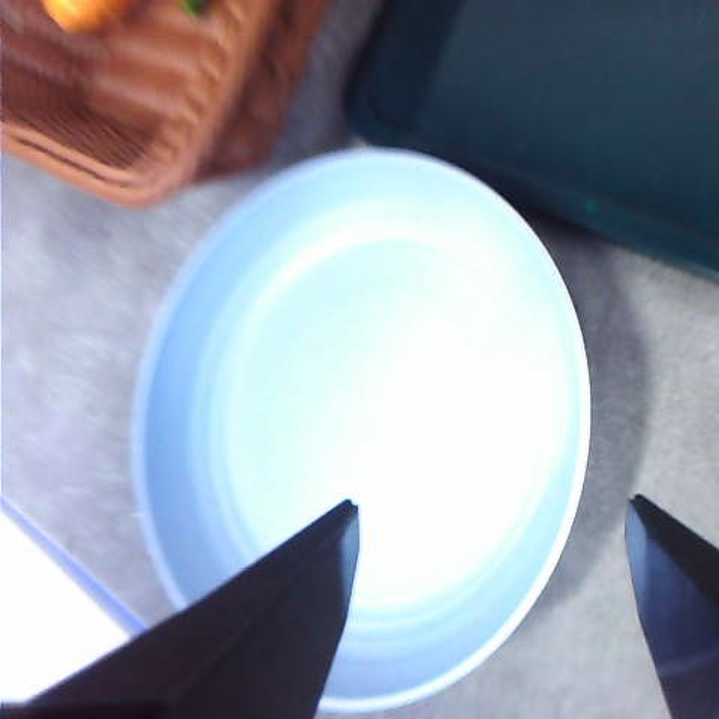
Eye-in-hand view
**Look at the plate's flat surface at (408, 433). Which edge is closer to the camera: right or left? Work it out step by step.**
Normal (right, down, forward): x=-0.57, y=-0.15, z=-0.81
Result: The right edge

